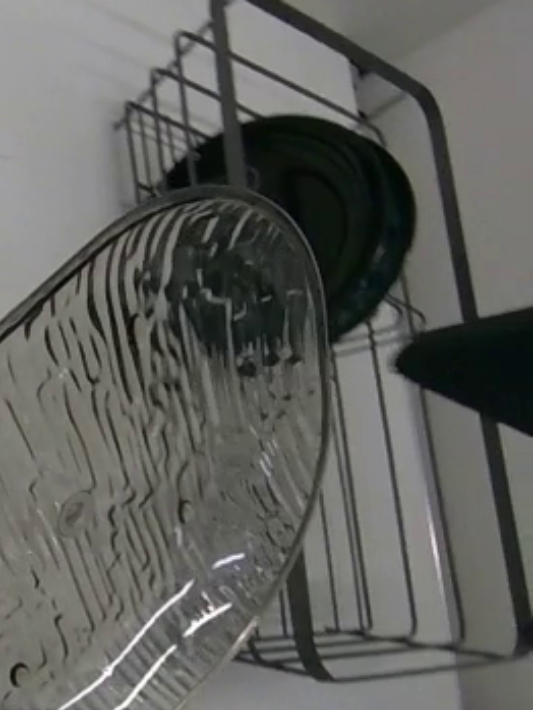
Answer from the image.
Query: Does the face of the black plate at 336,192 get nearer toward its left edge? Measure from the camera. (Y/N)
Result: N
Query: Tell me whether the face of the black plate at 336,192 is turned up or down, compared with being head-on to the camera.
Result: Up
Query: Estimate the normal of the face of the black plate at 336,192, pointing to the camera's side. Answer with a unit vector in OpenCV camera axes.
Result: x=-0.25, y=-0.19, z=-0.95
